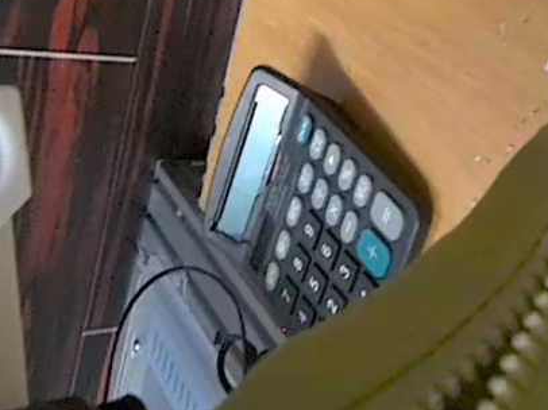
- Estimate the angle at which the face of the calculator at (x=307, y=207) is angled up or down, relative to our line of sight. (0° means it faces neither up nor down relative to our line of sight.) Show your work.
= Normal (right, down, forward): (-0.79, 0.07, -0.61)
Result: 6° down
